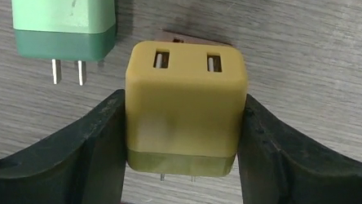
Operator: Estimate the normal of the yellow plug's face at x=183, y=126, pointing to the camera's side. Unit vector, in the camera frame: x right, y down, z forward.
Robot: x=-0.03, y=0.52, z=-0.85
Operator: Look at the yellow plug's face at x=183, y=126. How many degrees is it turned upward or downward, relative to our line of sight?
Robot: Downward by 35°.
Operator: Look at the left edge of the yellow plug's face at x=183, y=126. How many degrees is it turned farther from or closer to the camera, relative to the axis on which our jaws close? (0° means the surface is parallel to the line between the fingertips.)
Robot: Farther from the camera by 1°.
